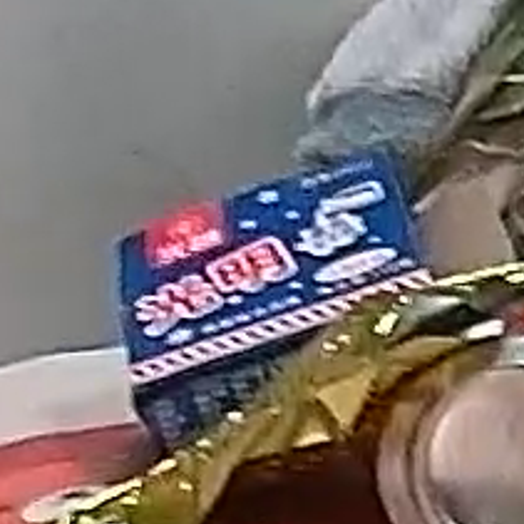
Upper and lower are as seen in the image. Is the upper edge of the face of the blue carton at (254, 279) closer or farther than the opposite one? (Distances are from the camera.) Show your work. Normal (right, down, forward): [-0.24, -0.77, -0.60]
Result: Farther.
